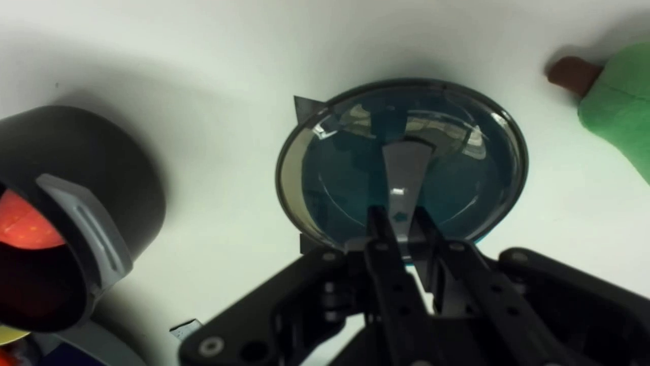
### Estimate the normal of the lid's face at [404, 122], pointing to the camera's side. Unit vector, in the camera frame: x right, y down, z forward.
[-0.11, 0.51, -0.85]

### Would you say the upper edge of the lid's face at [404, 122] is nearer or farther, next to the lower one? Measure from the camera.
nearer

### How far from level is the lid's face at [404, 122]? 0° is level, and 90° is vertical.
2°

